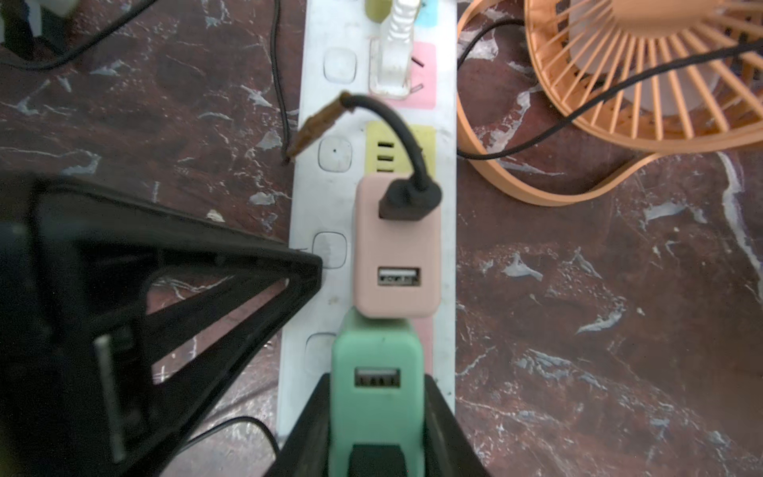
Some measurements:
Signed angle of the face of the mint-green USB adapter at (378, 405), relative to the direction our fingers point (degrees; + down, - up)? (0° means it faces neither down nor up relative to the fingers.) -33
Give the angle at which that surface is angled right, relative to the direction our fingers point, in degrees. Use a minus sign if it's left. 3
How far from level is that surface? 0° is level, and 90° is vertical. 5°.
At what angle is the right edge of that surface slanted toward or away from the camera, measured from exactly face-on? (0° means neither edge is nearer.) Away from the camera by 3°.
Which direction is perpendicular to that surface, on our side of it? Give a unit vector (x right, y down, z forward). [0.05, -0.10, -0.99]
